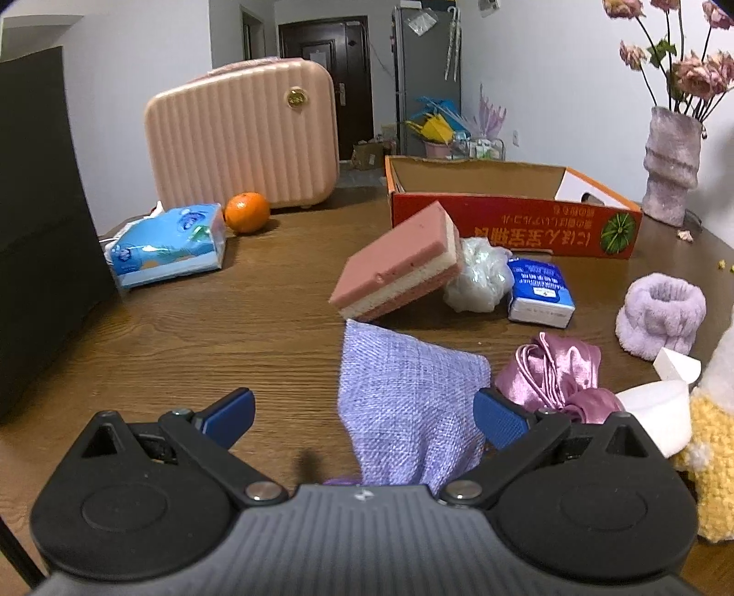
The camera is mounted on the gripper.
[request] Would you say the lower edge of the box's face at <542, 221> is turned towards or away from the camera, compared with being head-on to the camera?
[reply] away from the camera
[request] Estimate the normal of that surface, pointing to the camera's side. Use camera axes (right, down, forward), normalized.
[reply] (-0.02, 0.59, -0.81)
